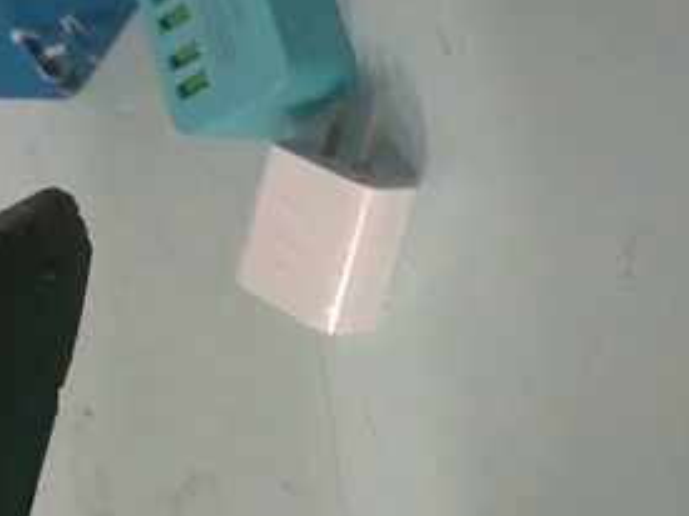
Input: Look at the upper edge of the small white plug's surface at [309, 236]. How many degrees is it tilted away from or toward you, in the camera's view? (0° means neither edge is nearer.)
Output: 7° toward me
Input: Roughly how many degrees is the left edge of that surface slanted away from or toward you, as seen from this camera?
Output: 38° away from me
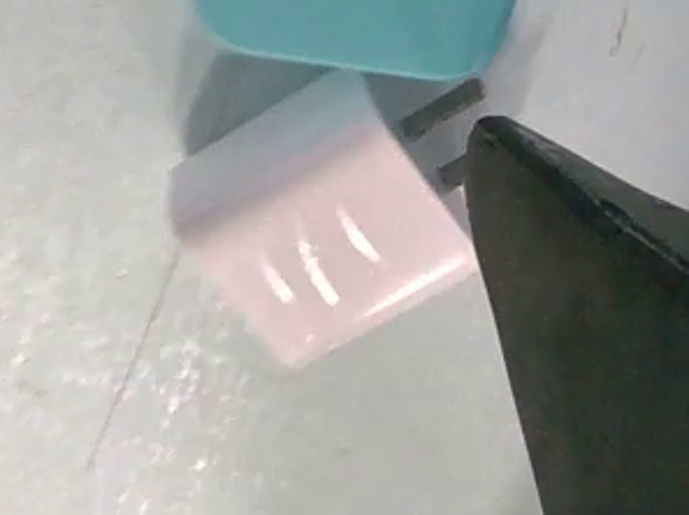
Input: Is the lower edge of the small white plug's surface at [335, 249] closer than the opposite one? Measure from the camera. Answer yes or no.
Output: No
